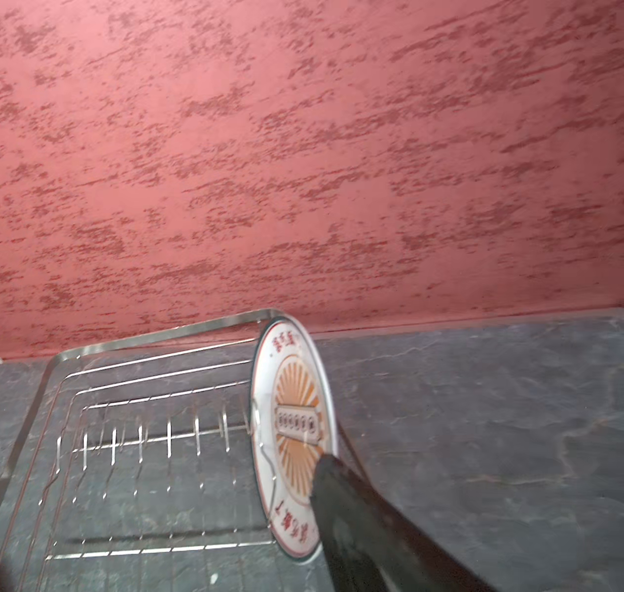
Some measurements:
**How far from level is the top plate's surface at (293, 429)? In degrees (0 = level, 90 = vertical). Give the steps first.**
Normal (right, down, forward): x=-0.90, y=-0.05, z=-0.43
Up: x=-0.03, y=-0.80, z=-0.60
Result: 71°

